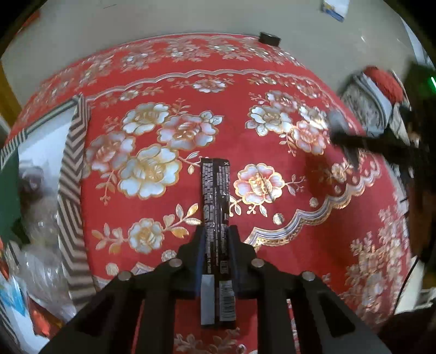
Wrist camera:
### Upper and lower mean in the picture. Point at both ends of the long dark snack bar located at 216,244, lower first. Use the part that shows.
217,327 and 215,158

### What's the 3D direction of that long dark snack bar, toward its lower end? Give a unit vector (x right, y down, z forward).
(0.02, 0.88, -0.48)

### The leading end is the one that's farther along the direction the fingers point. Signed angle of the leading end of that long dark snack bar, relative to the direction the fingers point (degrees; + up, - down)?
49

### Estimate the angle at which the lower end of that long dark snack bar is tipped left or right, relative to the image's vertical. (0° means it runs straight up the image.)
right by 1 deg

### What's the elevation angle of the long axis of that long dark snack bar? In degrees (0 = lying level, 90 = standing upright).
1 deg

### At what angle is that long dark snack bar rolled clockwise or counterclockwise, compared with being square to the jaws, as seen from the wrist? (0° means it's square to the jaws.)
counterclockwise by 1 deg

